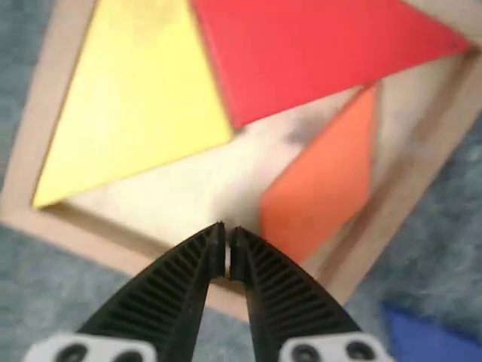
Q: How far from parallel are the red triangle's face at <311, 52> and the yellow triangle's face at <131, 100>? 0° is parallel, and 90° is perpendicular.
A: 1°
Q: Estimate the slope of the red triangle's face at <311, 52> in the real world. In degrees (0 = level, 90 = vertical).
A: 1°
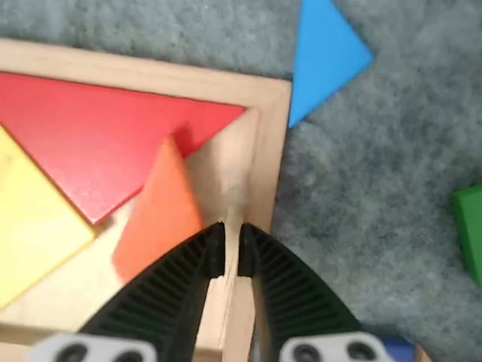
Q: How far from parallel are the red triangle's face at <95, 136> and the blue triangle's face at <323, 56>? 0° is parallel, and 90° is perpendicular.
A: 3°
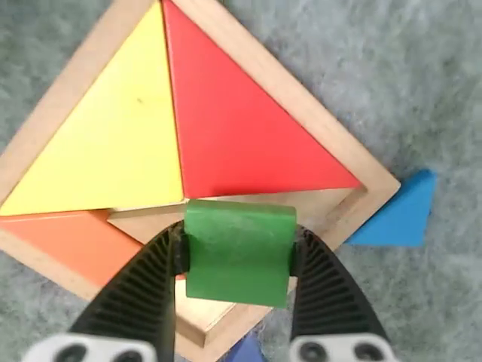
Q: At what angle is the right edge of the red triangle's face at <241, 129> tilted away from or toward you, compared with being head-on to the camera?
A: Away by 5°
